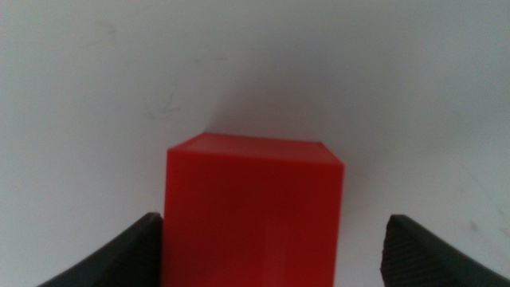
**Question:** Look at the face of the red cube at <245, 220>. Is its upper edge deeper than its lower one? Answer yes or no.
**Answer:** No.

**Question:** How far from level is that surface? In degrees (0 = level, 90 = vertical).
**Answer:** 3 degrees.

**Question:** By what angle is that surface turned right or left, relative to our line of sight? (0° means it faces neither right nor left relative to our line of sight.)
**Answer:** Left by 2 degrees.

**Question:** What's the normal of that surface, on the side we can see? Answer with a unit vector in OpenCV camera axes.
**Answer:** [0.00, 0.11, -0.99]

